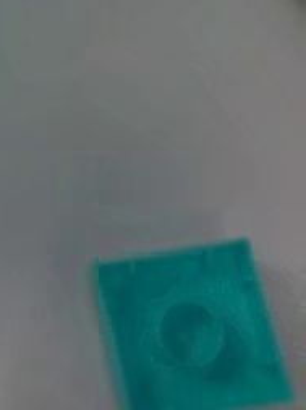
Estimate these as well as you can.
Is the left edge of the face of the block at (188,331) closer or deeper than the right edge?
closer

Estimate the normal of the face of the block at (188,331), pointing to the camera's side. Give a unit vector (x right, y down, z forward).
x=0.20, y=-0.18, z=-0.96

